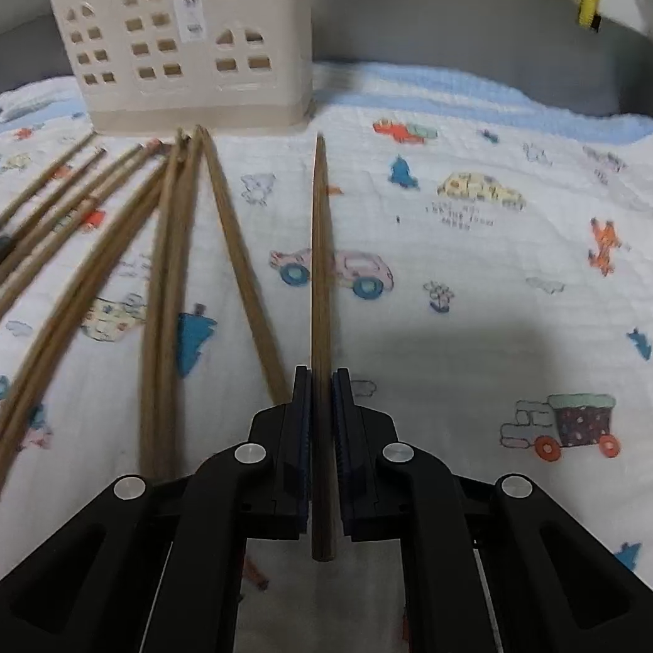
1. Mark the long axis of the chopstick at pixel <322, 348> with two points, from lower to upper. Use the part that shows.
<324, 560> and <319, 133>
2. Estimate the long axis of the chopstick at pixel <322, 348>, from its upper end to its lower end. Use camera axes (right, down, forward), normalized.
x=0.02, y=0.81, z=-0.58
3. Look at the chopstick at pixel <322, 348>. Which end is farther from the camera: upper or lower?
Upper
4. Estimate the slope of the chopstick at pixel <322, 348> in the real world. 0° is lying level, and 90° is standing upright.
3°
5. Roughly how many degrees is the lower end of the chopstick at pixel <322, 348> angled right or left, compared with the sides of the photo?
1° right
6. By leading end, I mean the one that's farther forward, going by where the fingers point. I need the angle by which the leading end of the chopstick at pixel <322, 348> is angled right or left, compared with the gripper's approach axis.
0°
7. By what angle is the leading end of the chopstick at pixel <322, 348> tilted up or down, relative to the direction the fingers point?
33° up
